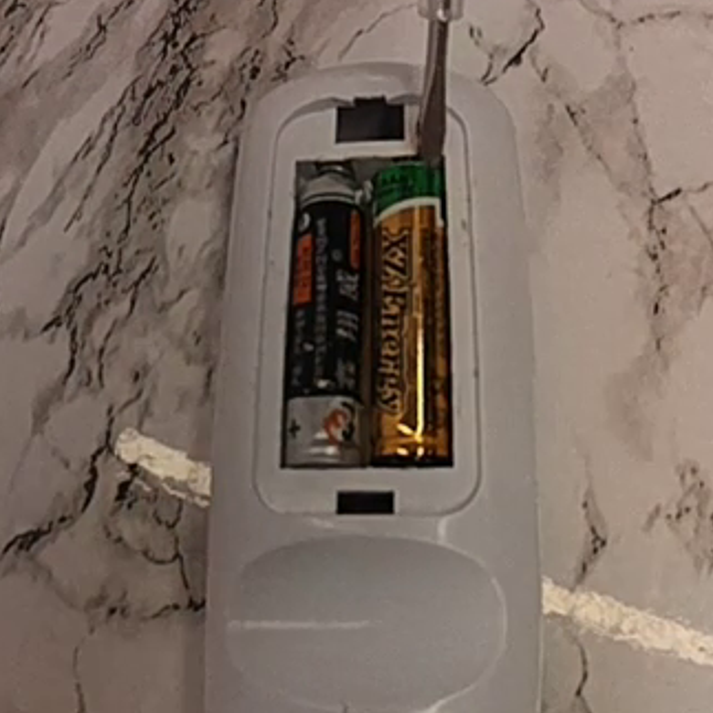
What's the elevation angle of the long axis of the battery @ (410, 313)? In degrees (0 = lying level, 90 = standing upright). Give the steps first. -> Ends: upper (410, 162); lower (408, 465)
Axis, lower to upper (right, down, forward): (0.03, -0.94, 0.34)
Up: (-0.14, -0.32, -0.94)
Result: 1°
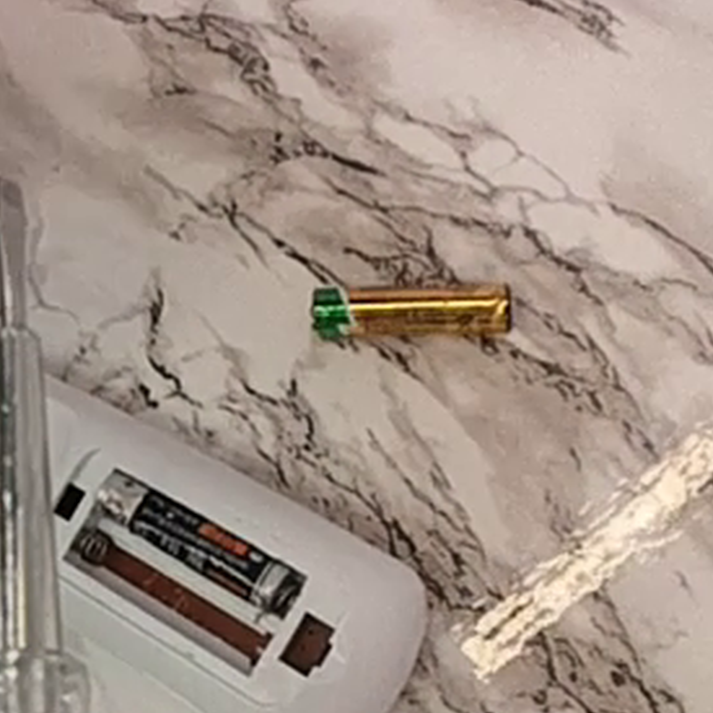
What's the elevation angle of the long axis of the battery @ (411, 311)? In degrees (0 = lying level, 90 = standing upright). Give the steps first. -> Ends: left (311, 313); right (510, 310)
Axis, right to left (right, down, forward): (-1.00, 0.03, 0.08)
Up: (-0.09, -0.36, -0.93)
Result: 0°
